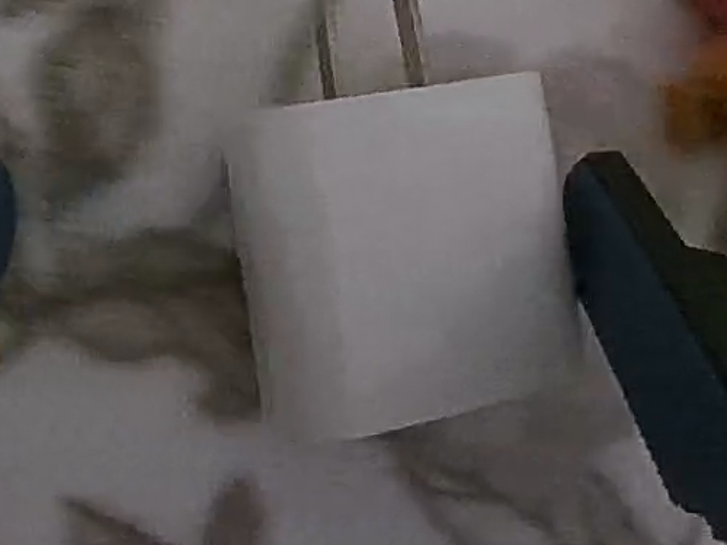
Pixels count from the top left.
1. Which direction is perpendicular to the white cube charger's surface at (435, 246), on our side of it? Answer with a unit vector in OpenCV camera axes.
[0.25, 0.07, -0.97]
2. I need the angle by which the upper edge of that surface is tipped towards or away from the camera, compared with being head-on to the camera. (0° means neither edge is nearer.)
2° towards the camera.
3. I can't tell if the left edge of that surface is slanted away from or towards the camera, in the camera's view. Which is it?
Towards the camera.
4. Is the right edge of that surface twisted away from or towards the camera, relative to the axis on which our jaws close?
Away from the camera.
